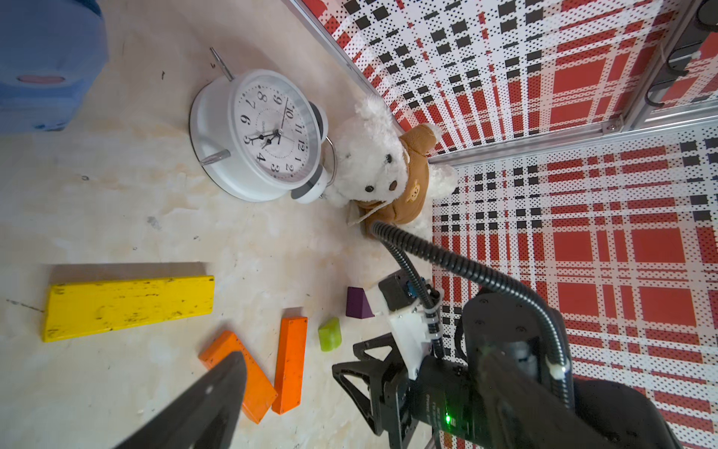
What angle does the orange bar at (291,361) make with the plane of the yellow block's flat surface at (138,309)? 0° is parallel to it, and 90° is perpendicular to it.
1 degree
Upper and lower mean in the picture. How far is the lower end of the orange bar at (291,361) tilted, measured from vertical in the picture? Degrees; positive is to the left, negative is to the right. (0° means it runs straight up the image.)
5
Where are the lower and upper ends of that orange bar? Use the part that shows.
(286,414) and (295,316)
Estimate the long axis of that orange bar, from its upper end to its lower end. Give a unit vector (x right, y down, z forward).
[-0.06, 0.99, -0.16]
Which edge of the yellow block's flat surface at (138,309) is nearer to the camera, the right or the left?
left
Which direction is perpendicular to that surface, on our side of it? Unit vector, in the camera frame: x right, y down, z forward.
[0.82, -0.04, -0.57]
